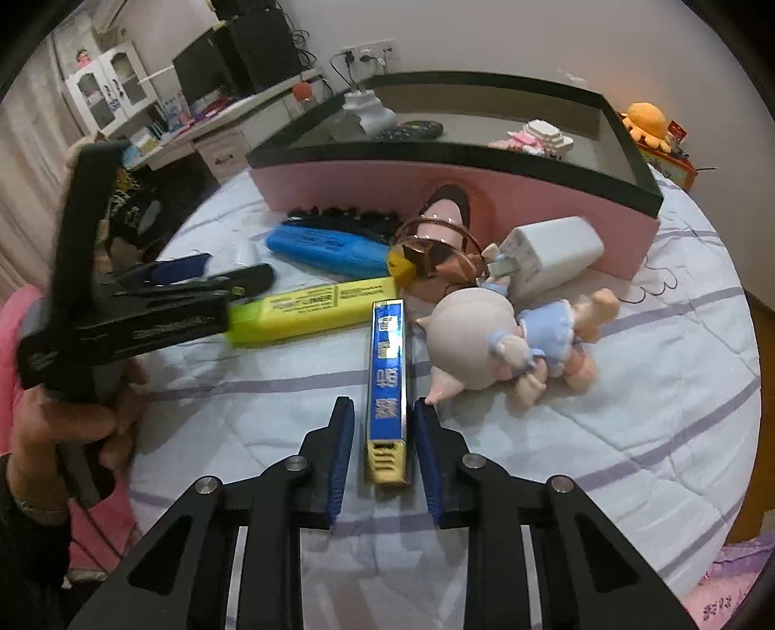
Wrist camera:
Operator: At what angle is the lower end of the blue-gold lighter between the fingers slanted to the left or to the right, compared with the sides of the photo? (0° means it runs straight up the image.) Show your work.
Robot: Ends: lower (385, 484); upper (390, 299)
Result: Left by 1 degree
